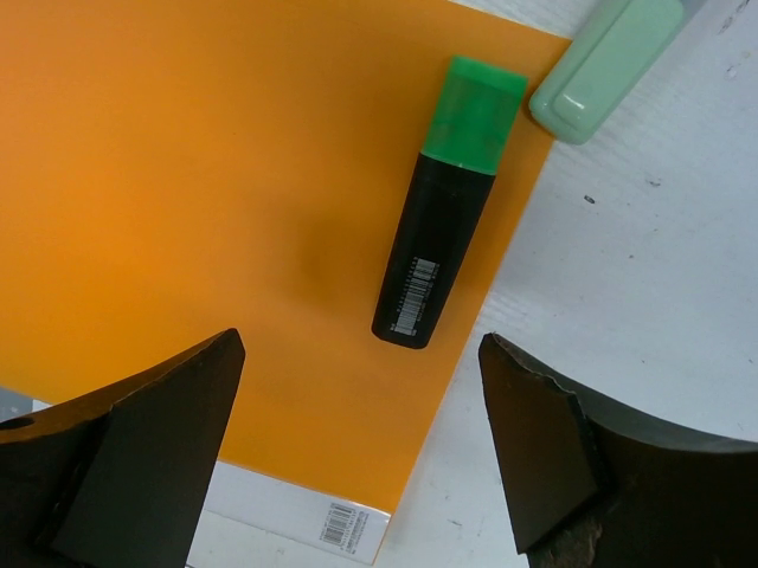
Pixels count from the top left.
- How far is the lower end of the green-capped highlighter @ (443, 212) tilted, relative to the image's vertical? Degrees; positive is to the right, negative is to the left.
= -19
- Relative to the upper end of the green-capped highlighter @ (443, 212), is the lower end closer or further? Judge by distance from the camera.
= further
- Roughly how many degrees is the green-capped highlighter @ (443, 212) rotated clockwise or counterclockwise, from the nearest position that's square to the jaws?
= 17 degrees clockwise
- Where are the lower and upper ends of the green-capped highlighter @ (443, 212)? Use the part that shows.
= (396, 343) and (494, 66)
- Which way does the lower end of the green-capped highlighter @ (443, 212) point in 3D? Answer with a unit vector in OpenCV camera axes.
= x=-0.27, y=0.88, z=0.40
